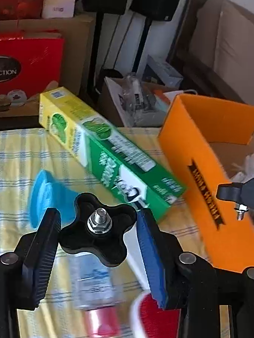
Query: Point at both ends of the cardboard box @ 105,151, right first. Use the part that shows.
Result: 168,209 and 41,94
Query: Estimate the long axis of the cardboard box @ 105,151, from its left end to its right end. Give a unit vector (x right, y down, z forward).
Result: x=0.71, y=0.64, z=-0.31
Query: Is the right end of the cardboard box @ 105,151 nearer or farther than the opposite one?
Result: nearer
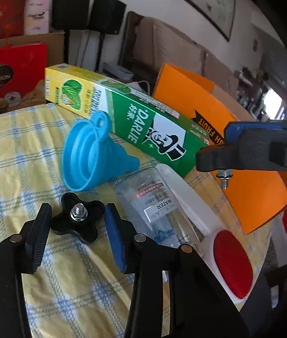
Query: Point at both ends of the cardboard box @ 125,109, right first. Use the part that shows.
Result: 198,159 and 43,73
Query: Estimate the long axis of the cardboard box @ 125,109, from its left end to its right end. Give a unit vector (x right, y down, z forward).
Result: x=0.83, y=0.56, z=0.05
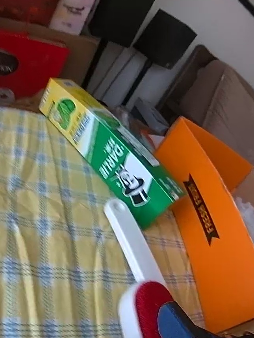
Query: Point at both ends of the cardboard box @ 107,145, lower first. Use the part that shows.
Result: 163,213 and 45,84
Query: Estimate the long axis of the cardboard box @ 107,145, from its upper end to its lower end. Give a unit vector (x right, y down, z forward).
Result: x=0.61, y=0.72, z=-0.32
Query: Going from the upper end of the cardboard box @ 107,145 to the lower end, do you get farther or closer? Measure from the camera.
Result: closer
